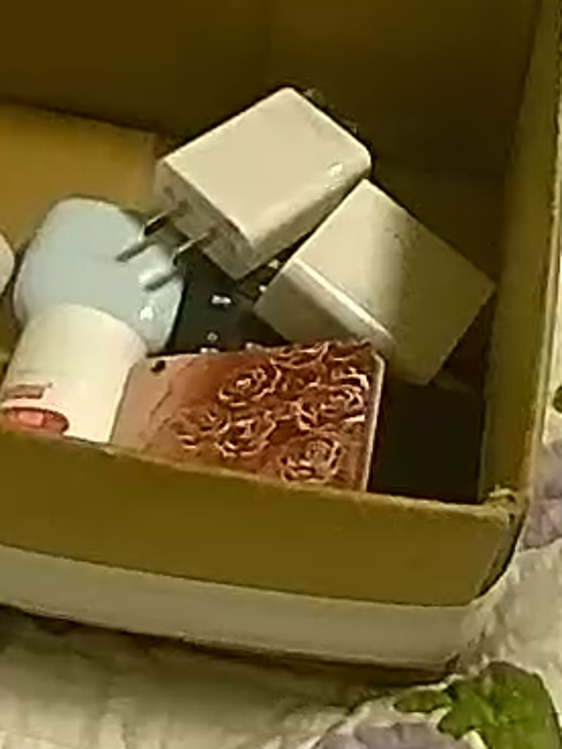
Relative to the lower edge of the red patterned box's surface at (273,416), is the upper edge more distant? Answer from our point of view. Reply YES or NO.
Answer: YES
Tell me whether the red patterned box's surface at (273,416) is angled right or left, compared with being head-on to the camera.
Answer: Left.
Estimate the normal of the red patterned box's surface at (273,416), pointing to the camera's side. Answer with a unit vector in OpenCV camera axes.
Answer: [-0.39, -0.55, -0.74]
